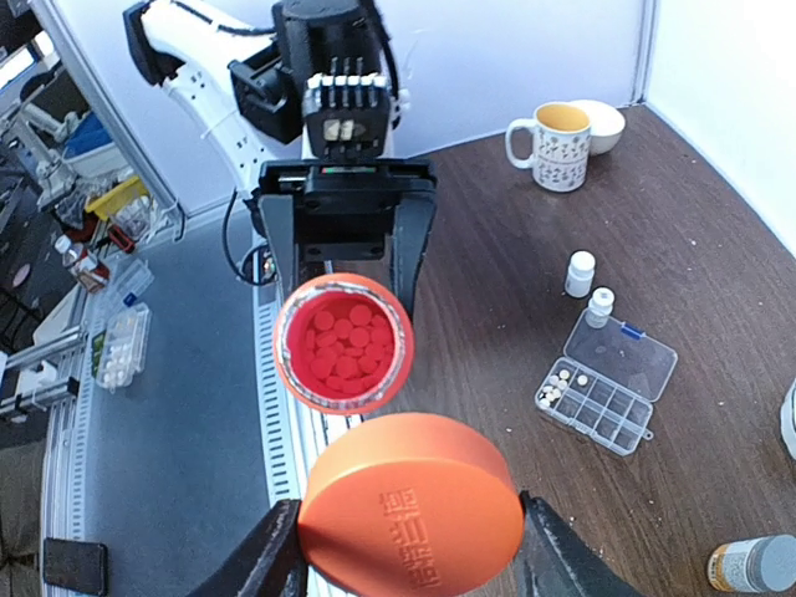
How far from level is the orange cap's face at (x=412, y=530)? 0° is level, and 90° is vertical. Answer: 47 deg.
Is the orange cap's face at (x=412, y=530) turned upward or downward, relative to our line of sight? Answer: Down.
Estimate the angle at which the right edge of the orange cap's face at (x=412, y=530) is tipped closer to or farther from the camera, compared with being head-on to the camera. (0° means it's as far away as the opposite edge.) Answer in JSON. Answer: {"direction": "farther", "degrees": 5}
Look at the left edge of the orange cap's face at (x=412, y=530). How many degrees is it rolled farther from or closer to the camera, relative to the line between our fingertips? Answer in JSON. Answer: {"direction": "closer", "degrees": 3}
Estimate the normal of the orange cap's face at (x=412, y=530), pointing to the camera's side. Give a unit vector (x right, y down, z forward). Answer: (0.04, 0.19, -0.98)
